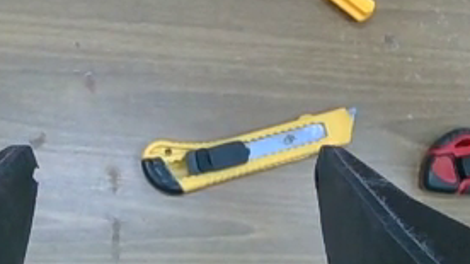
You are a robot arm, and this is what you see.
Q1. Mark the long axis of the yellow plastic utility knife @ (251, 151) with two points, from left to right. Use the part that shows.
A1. (145, 179) and (358, 124)

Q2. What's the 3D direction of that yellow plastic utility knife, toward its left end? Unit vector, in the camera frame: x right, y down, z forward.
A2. x=-0.94, y=0.24, z=-0.24

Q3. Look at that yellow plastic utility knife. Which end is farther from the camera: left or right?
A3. Right

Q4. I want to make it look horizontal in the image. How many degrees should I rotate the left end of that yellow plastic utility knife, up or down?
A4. Turn it up by 15°

